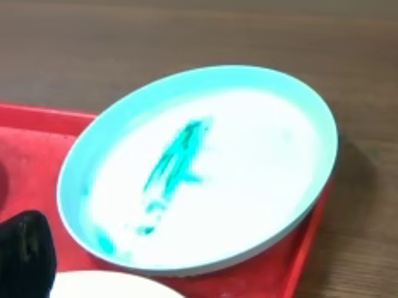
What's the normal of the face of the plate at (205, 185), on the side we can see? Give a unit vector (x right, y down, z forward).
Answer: x=-0.20, y=-0.72, z=-0.67
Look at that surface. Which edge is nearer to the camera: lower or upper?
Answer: lower
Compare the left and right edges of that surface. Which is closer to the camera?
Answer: right
